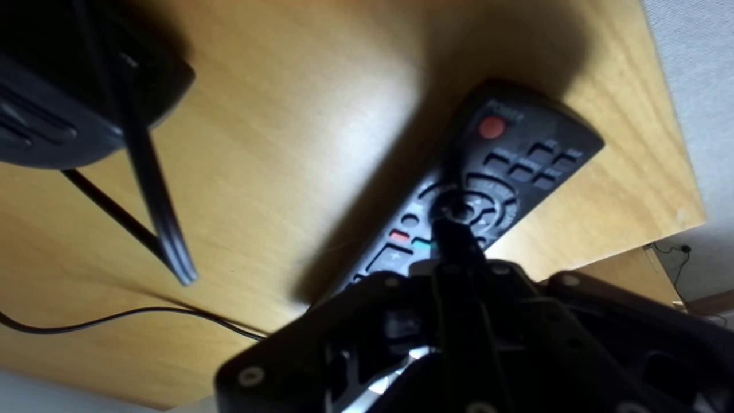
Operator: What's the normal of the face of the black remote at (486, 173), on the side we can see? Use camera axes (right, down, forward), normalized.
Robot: [-0.02, 0.71, -0.71]
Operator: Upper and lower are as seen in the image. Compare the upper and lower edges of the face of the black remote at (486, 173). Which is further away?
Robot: lower
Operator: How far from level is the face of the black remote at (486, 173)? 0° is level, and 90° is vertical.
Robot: 3°
